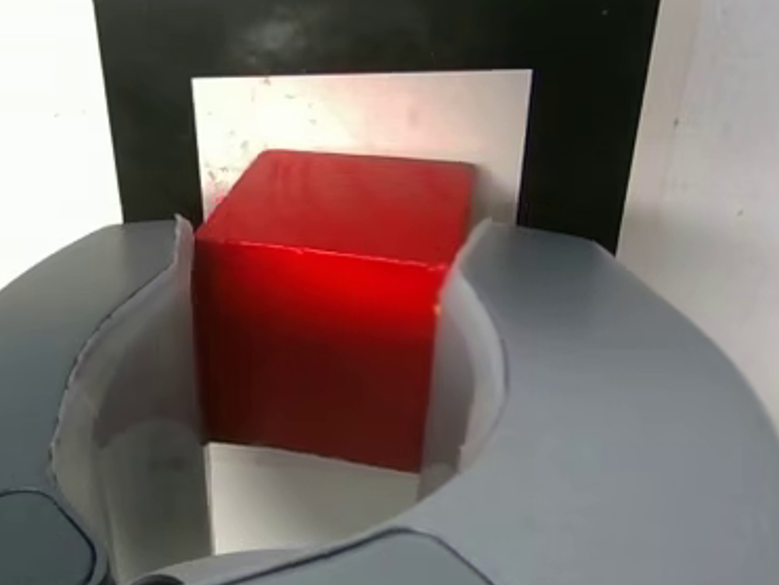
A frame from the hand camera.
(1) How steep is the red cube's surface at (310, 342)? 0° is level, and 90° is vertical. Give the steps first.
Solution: Normal (right, down, forward): x=-0.15, y=0.36, z=-0.92
Up: x=-0.05, y=0.47, z=-0.88
Result: 9 degrees
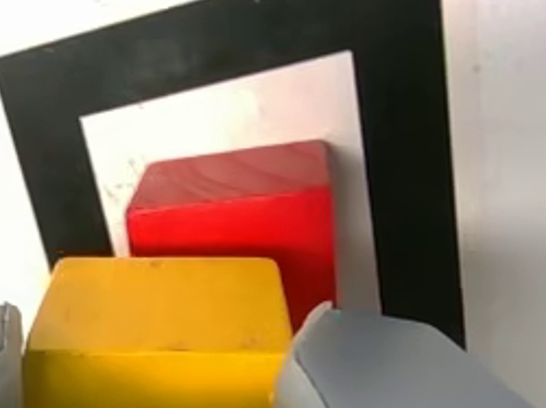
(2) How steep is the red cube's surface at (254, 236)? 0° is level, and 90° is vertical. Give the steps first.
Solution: Normal (right, down, forward): x=0.02, y=0.22, z=-0.98
Up: x=0.00, y=0.29, z=-0.96
Result: 5 degrees
